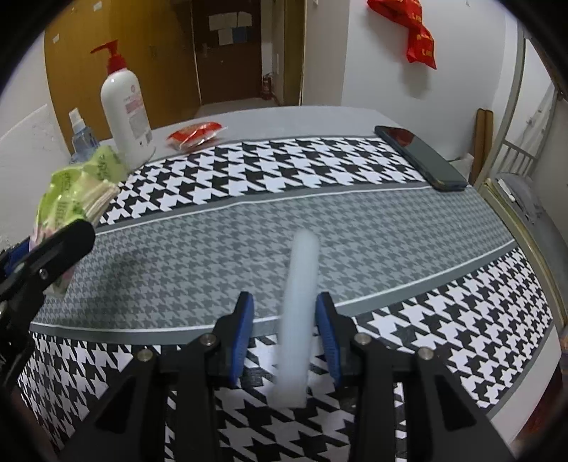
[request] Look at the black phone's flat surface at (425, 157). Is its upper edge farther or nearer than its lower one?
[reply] farther
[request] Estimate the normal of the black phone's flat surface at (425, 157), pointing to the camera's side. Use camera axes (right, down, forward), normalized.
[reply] [-0.01, -0.66, -0.75]
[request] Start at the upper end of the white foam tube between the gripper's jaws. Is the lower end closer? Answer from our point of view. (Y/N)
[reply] Y
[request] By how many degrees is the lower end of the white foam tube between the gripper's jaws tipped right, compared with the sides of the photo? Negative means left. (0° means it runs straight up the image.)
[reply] -5
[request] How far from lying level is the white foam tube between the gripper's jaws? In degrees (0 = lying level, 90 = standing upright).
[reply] 3°
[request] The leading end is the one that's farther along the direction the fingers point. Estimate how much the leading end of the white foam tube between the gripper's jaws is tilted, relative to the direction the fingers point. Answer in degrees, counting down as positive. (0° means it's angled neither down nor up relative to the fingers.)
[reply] -39
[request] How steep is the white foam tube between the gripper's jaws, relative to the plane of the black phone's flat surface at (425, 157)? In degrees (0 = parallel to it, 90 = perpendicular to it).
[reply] 2°
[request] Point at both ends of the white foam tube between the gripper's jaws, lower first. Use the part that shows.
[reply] (288, 408) and (304, 229)
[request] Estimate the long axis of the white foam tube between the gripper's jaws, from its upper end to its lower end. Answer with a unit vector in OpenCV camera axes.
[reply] [-0.11, 0.77, -0.63]
